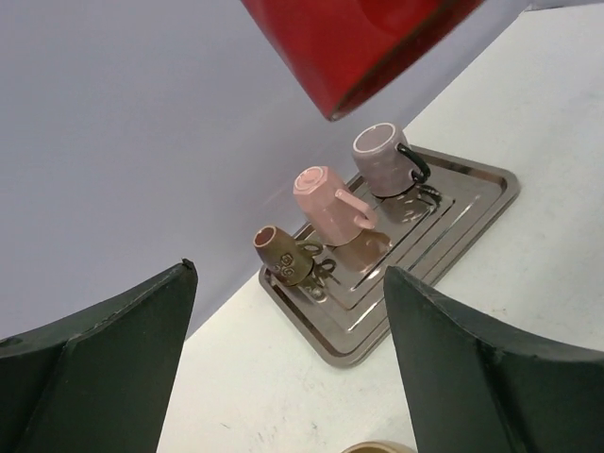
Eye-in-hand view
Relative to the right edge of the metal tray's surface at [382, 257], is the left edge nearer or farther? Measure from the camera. Farther
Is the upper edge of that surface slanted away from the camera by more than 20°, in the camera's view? Yes
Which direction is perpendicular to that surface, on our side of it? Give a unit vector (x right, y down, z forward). (-0.49, -0.65, -0.59)
